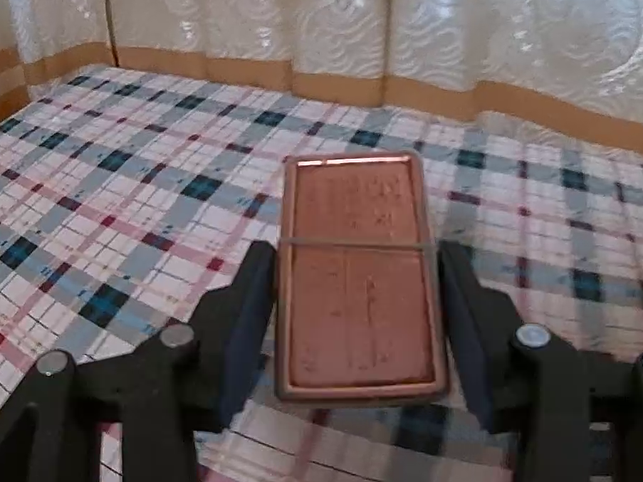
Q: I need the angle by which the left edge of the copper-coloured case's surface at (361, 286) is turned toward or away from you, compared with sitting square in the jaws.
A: 4 degrees away from me
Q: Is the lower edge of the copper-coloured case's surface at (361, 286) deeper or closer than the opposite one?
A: closer
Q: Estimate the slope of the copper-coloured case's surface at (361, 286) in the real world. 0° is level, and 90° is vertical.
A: 17 degrees
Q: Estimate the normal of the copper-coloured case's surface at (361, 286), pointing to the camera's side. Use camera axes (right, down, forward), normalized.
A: [-0.11, -0.49, -0.86]
